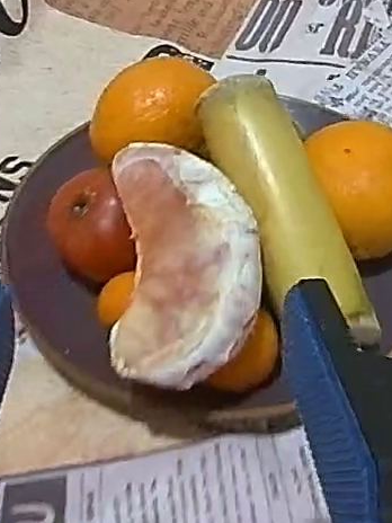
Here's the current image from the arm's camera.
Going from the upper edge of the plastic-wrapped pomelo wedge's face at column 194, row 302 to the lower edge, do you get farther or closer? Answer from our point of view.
closer
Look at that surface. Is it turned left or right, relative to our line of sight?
left
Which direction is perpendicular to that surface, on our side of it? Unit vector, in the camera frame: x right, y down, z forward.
(-0.29, -0.53, -0.80)
